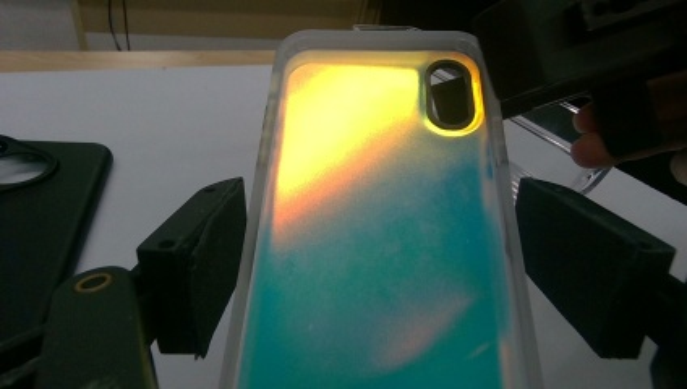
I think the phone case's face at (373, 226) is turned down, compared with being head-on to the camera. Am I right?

No

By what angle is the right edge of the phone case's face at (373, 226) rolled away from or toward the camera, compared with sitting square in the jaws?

1° toward the camera

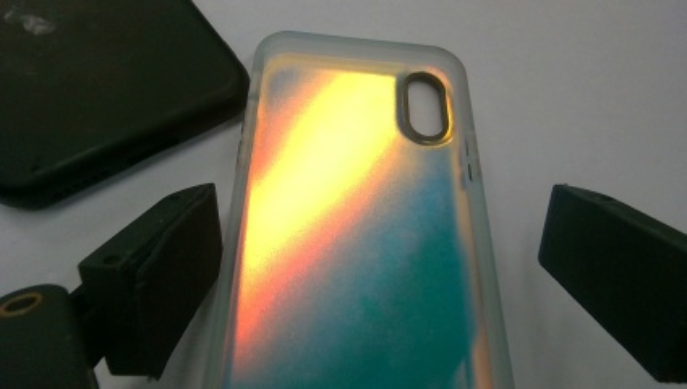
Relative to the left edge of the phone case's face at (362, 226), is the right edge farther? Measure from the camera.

Yes

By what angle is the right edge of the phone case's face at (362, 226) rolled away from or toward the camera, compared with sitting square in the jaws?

8° away from the camera

